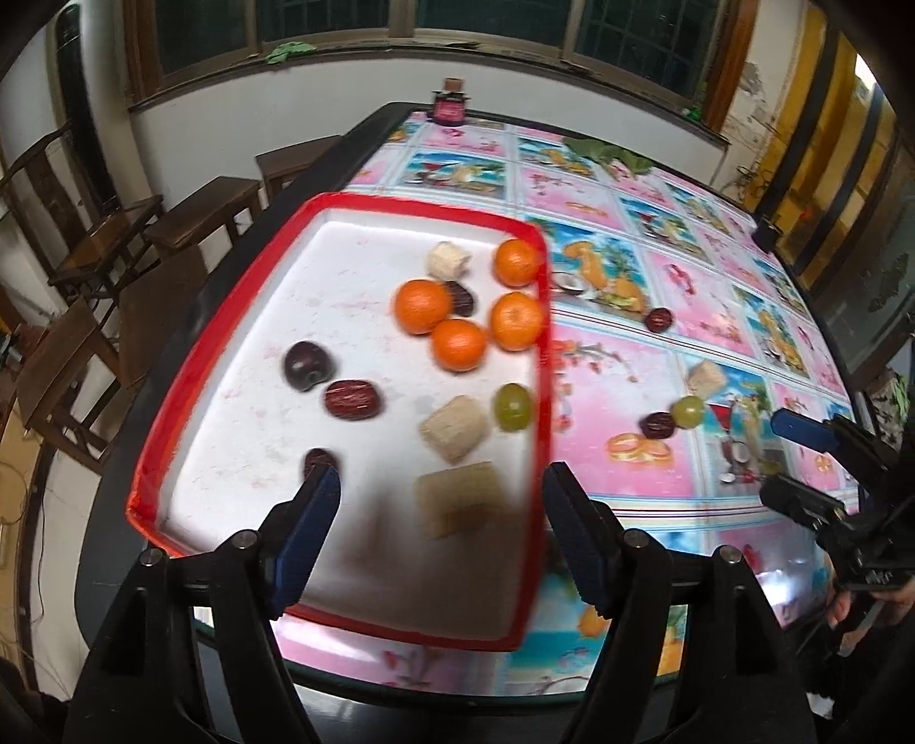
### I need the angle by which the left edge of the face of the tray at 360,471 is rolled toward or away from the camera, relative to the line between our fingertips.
4 deg toward the camera.

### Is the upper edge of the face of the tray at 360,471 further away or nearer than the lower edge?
Further away.

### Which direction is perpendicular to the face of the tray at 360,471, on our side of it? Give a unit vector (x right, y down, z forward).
[0.12, -0.56, -0.82]

